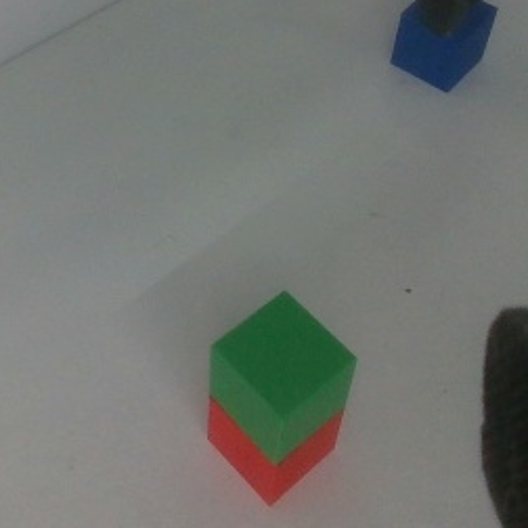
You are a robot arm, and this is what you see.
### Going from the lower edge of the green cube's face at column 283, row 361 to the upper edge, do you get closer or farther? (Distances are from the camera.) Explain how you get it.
Normal (right, down, forward): (0.01, -0.43, -0.90)
Result: Farther

